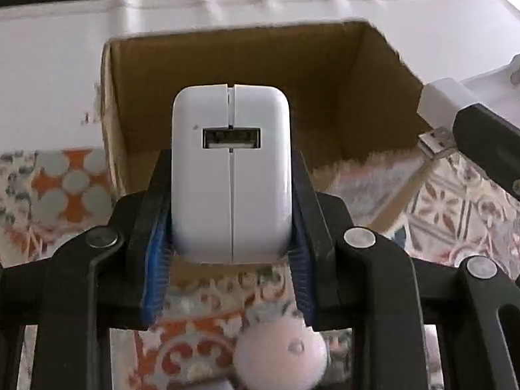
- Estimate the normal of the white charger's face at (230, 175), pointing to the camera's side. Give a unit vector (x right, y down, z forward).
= [0.09, -0.12, -0.99]
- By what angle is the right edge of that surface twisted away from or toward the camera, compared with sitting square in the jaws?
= 0 deg.
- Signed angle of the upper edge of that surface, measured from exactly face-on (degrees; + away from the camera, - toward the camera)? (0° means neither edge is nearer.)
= 9
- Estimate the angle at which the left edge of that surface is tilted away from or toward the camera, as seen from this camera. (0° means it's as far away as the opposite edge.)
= 1 deg toward.
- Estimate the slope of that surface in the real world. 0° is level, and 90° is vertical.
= 24 deg.
